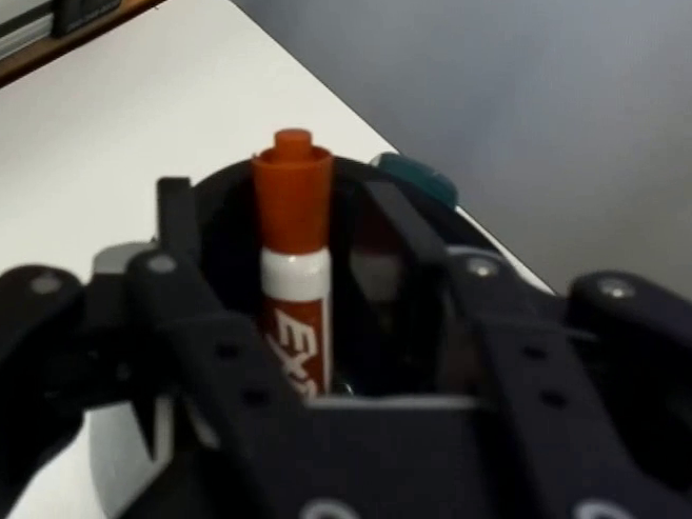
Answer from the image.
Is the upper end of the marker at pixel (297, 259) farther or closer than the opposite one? closer
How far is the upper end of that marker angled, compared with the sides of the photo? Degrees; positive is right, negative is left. -2
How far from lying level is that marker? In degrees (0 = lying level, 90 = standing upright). 33°
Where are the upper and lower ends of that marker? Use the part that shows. (293, 129) and (302, 397)
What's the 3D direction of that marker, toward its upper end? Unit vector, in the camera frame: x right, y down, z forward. x=-0.01, y=-0.99, z=-0.16
